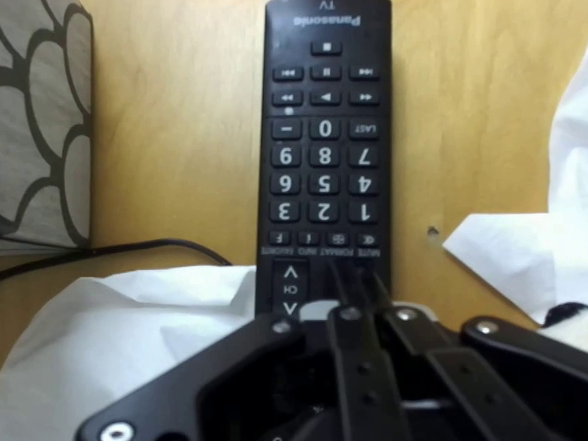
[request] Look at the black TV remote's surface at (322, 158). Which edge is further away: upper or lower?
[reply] upper
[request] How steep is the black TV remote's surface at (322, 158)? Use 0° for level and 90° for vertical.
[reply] 1°
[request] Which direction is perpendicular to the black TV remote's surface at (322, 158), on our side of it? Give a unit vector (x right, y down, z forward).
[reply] (-0.05, -0.16, -0.99)
